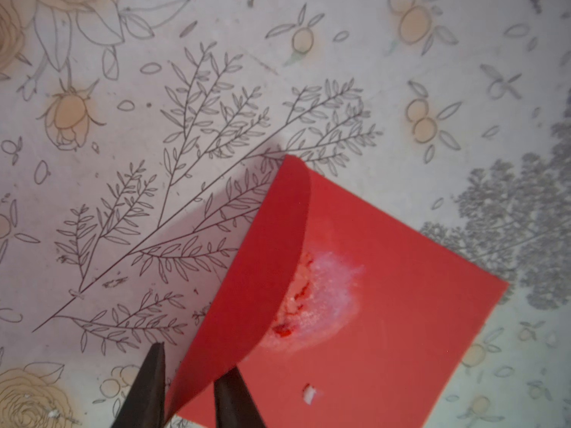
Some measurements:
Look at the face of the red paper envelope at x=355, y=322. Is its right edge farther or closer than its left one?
farther
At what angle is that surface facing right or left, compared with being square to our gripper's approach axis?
right by 3 deg
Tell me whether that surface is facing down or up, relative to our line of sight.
down
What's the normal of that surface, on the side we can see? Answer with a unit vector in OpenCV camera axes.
[0.37, 0.15, -0.92]
